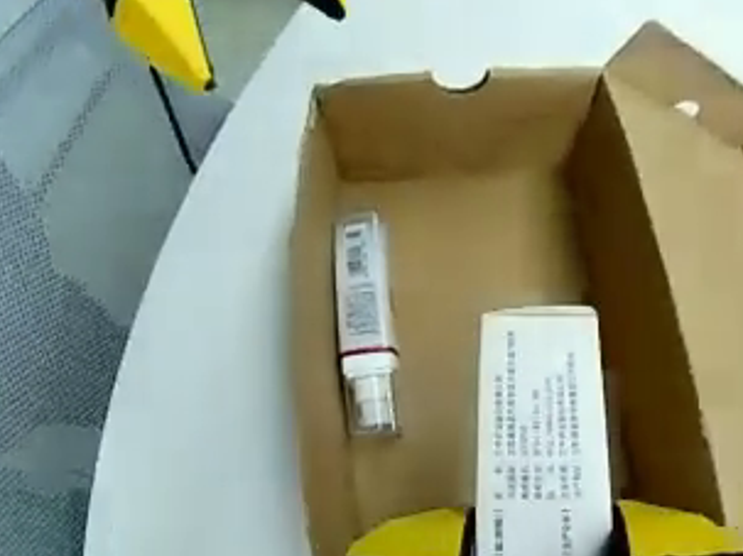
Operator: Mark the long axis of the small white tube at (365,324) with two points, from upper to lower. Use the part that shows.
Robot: (358,212) and (377,436)
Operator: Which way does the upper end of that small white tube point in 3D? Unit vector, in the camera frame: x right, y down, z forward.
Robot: [-0.07, -0.93, 0.36]
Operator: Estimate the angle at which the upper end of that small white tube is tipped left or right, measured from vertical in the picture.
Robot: left by 5 deg
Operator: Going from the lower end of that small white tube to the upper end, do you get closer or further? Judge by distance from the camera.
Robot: further
